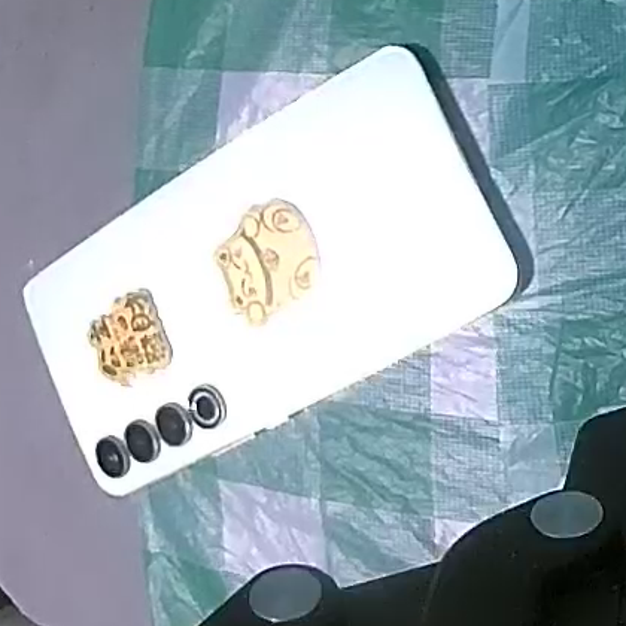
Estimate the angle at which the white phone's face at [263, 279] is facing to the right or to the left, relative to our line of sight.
29° left.

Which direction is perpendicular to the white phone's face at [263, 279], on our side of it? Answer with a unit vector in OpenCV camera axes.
x=-0.44, y=0.08, z=-0.90

